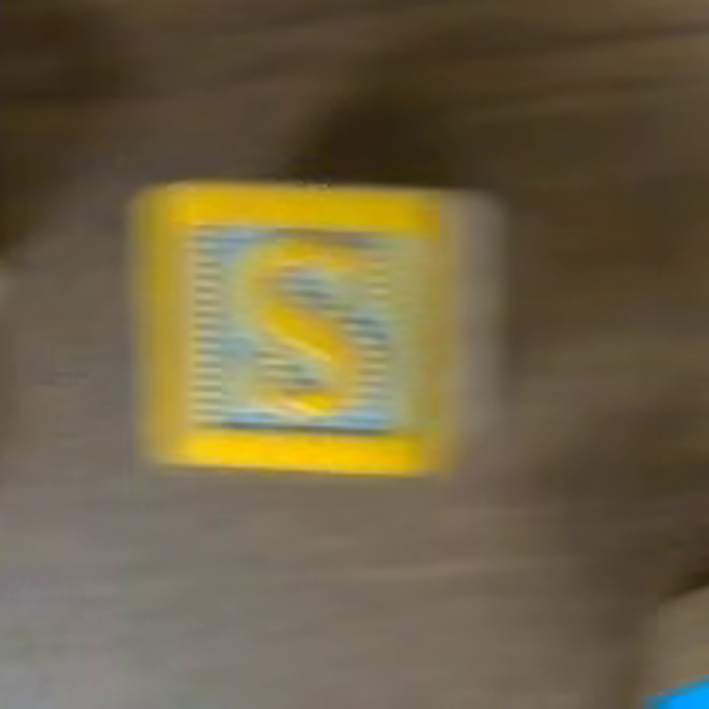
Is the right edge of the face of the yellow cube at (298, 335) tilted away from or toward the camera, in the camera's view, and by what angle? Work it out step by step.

Normal (right, down, forward): x=-0.29, y=0.12, z=-0.95
Result: 19° toward the camera

